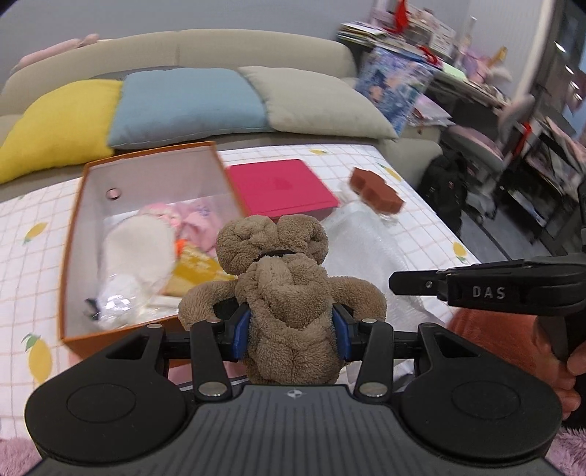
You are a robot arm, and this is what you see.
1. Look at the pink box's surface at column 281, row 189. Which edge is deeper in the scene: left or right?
right
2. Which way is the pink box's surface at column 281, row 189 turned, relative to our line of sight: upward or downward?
up
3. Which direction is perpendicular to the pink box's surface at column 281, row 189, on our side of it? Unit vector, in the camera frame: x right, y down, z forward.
(0.18, -0.69, -0.70)
